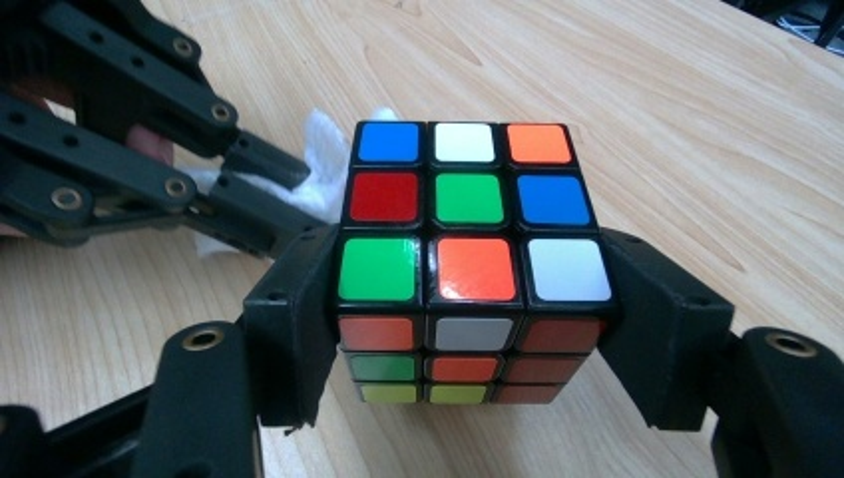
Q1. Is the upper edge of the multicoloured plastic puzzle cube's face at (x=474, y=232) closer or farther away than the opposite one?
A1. farther away

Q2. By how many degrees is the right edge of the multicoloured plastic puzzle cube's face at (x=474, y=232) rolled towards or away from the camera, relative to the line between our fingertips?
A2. 1 degree away

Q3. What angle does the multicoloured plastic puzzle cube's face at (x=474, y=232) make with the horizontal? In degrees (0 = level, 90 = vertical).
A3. 2 degrees

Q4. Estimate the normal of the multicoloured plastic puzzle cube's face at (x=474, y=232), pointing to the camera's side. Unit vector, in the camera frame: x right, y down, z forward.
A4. (0.03, -0.57, -0.82)

